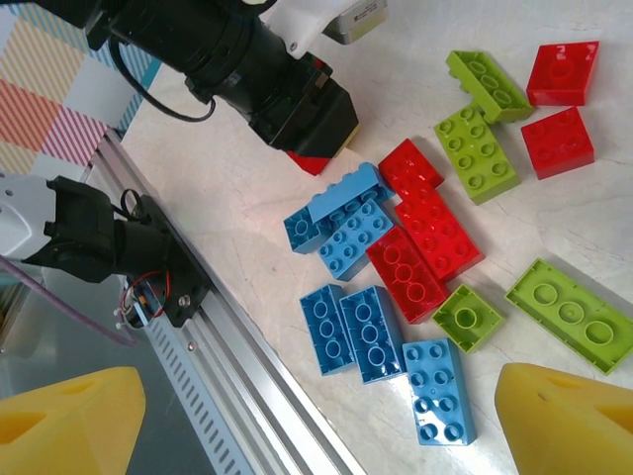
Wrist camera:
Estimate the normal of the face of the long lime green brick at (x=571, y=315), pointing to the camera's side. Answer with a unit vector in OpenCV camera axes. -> [-0.59, -0.19, -0.78]
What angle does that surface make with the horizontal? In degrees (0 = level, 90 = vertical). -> 1 degree.
